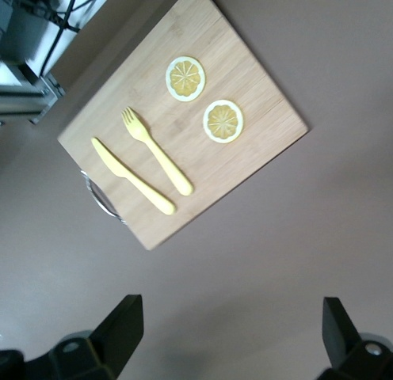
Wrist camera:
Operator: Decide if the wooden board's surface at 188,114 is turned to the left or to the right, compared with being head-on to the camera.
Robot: Left
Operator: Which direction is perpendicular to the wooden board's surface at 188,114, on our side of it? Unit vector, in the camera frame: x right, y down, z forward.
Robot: (-0.37, 0.24, -0.90)
